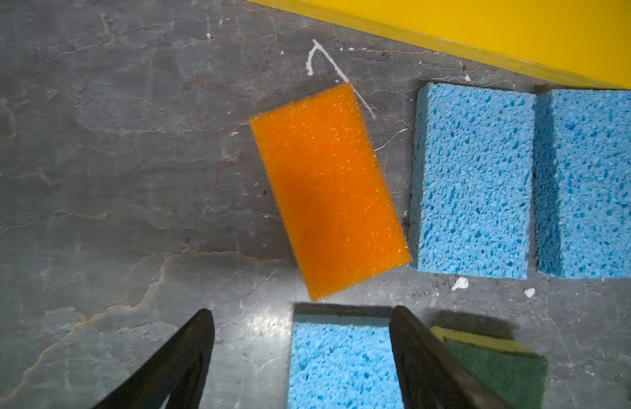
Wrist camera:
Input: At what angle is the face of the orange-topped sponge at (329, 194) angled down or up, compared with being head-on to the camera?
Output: Up by 2°
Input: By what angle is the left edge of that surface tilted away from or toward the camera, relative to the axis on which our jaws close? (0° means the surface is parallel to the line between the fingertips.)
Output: Toward the camera by 1°
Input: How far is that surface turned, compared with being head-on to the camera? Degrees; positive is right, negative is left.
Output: 8
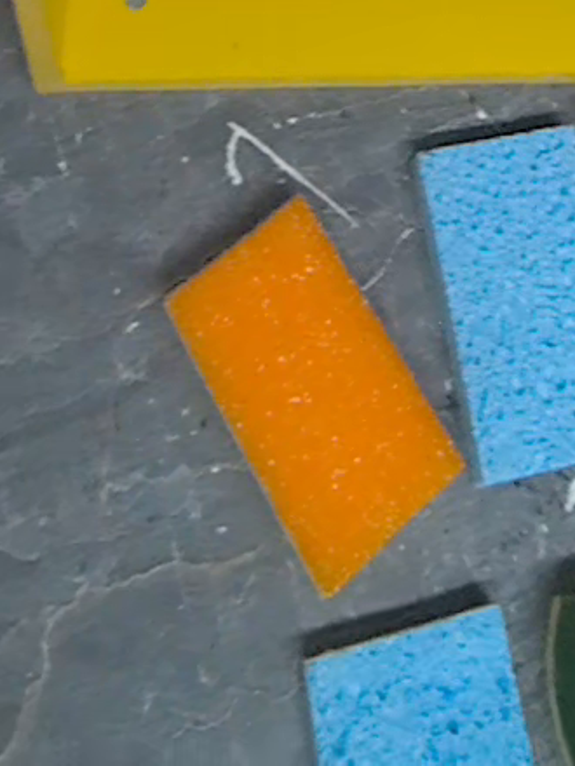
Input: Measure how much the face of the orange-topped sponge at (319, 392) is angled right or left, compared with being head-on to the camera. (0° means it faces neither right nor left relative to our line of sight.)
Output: Right by 6°
